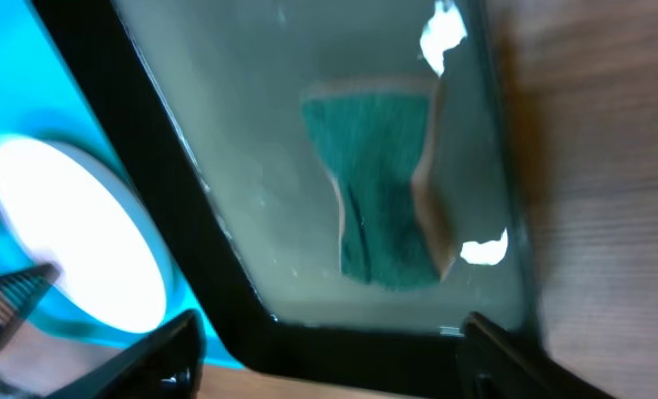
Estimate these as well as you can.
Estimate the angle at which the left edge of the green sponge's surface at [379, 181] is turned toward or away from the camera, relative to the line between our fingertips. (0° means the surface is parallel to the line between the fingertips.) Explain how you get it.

Normal (right, down, forward): x=-0.14, y=0.39, z=-0.91
Line between the fingertips: x=1.00, y=0.01, z=-0.01
Result: 7° away from the camera.

